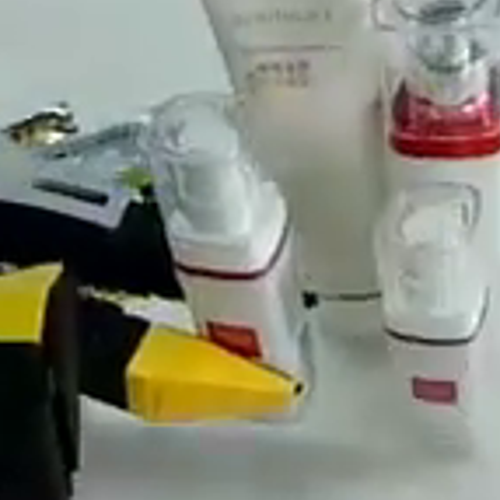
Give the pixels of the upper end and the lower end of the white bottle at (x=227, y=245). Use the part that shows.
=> (x=175, y=98) and (x=284, y=390)
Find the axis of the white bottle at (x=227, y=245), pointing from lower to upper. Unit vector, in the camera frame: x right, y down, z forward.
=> (-0.25, -0.75, -0.61)
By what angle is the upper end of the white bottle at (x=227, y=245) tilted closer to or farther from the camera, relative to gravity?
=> 7° farther
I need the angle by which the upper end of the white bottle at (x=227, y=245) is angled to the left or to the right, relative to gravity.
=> 0°
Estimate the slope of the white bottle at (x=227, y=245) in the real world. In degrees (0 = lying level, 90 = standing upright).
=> 83°
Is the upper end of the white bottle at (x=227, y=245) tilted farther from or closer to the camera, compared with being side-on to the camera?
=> Closer
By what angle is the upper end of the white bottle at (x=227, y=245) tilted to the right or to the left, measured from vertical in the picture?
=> 21° left
